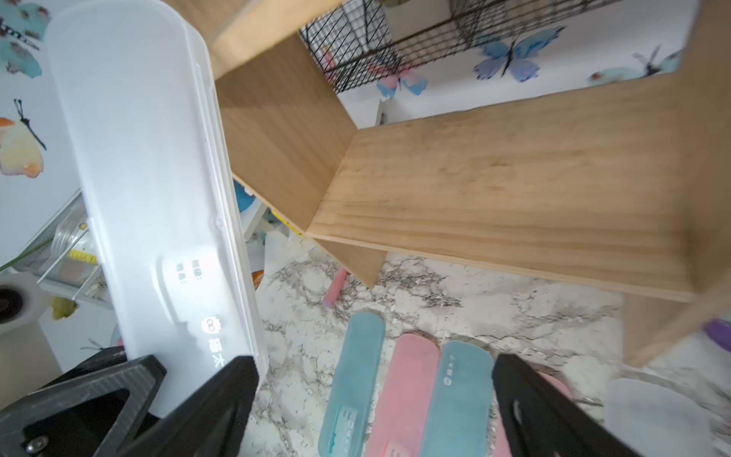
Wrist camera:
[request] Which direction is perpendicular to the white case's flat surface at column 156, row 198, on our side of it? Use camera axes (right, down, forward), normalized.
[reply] (0.11, 0.09, -0.99)
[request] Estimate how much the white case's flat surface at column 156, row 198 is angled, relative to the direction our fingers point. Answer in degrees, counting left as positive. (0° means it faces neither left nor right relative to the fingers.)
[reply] -8
